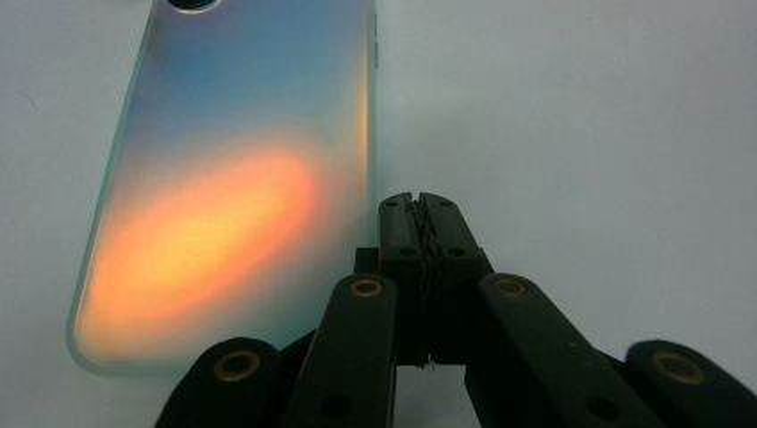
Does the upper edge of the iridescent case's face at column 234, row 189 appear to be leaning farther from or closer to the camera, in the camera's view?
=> farther from the camera
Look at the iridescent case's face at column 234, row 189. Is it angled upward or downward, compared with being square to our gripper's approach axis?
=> upward
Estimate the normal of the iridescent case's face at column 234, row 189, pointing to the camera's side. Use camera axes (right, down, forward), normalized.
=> (0.04, -0.34, -0.94)
